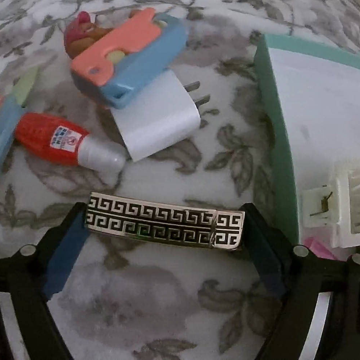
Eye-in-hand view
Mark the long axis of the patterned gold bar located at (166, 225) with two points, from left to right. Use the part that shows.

(86, 209) and (247, 233)

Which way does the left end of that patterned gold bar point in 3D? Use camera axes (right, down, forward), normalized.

(-0.99, -0.13, 0.02)

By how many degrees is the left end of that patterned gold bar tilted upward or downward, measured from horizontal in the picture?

Upward by 8 deg.

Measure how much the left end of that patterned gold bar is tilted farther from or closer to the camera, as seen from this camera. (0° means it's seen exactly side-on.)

Farther from the camera by 3 deg.

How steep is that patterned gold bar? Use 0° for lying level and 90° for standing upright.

1 deg.

